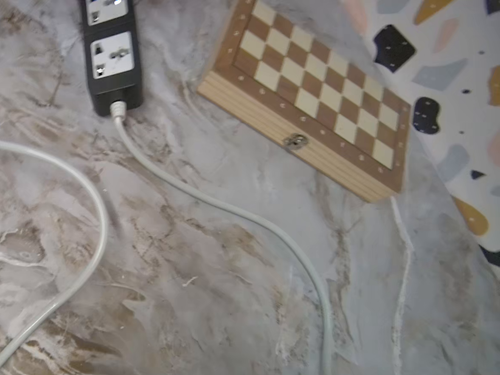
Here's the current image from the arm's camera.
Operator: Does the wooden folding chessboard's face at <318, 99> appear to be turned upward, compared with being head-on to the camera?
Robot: Yes
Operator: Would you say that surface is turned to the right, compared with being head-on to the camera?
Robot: Yes
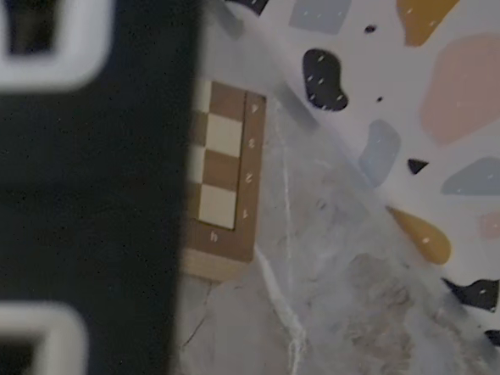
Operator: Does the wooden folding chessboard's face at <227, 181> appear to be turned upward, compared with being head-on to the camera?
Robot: Yes
